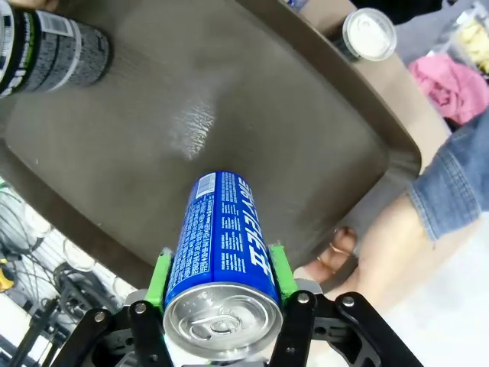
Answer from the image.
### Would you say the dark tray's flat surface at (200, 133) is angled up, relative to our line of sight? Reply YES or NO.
NO

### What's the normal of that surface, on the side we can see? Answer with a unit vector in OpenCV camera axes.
[0.04, 0.38, -0.92]

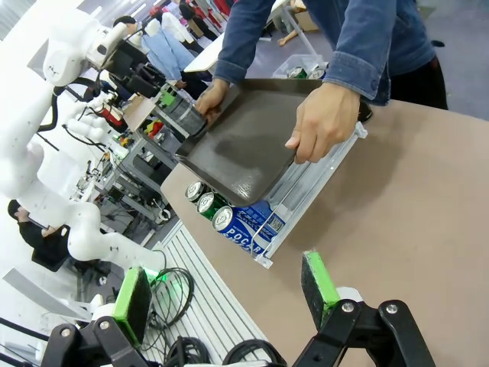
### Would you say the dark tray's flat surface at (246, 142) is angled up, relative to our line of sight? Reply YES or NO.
YES

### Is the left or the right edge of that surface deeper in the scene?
Left.

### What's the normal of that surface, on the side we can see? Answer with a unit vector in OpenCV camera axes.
[-0.60, -0.52, -0.61]

